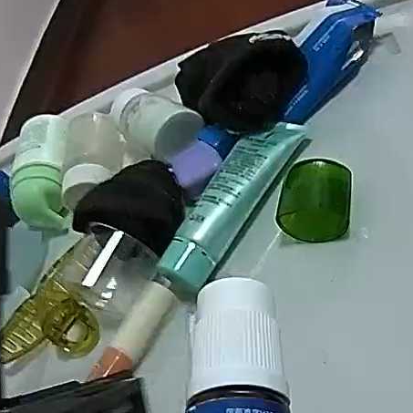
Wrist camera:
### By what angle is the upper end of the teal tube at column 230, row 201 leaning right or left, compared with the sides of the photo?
Right by 36°.

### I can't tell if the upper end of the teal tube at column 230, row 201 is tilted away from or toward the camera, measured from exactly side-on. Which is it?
Away from the camera.

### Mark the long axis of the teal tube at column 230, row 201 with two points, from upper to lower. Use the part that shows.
column 291, row 117 and column 170, row 286

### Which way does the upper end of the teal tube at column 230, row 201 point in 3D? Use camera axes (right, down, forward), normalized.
(0.55, -0.76, 0.34)

